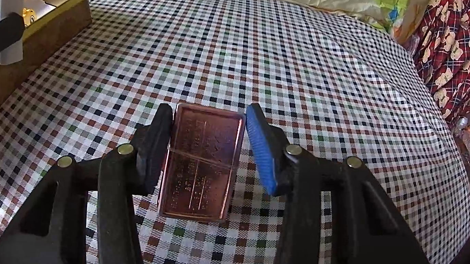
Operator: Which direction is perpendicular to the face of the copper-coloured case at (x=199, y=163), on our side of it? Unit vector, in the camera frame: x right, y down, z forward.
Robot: (0.21, -0.08, -0.98)
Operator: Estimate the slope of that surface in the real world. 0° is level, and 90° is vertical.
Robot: 26°.
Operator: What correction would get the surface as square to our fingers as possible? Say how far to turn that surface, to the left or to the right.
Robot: Turn it to the left by 6°.
